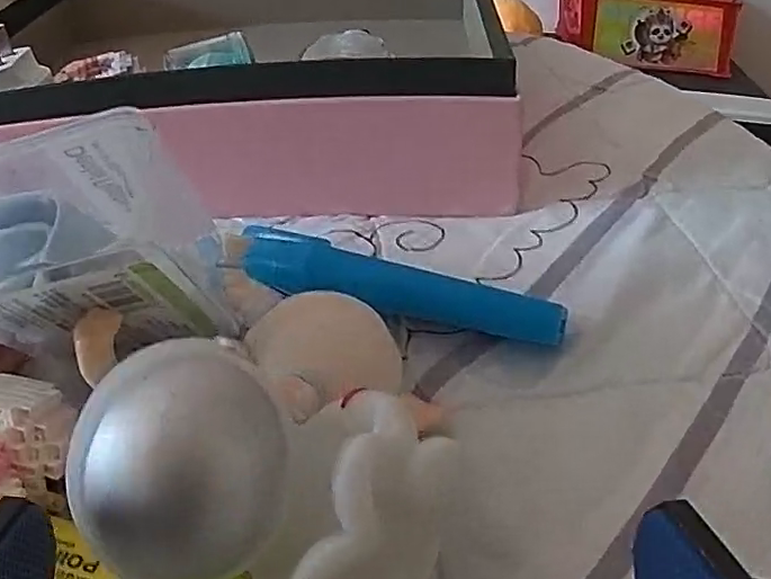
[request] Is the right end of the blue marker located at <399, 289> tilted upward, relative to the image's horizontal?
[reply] No
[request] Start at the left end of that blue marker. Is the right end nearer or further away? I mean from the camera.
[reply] Nearer
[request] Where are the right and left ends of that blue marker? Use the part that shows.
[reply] <564, 335> and <234, 245>
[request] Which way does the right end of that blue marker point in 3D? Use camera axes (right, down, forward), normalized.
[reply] (0.93, 0.26, -0.25)
